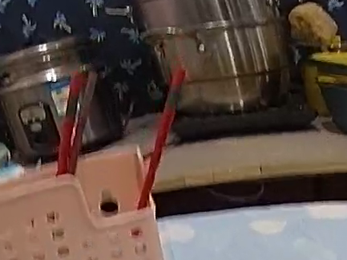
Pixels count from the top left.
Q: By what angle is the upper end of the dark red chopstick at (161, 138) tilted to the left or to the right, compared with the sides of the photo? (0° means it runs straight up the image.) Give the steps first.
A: Ends: upper (180, 67); lower (140, 210)
Result: 16 deg right
